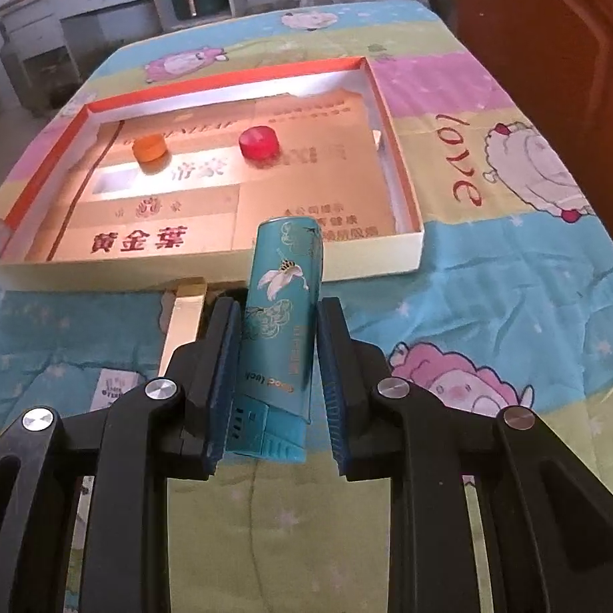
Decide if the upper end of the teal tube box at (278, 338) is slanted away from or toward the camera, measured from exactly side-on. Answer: away
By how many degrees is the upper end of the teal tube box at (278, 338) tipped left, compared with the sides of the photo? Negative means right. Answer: -5
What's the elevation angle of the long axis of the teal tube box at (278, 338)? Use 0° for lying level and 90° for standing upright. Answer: 10°
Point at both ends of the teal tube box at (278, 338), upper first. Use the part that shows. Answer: (289, 215) and (266, 460)
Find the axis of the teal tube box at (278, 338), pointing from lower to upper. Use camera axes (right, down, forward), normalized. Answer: x=0.06, y=-0.92, z=0.38
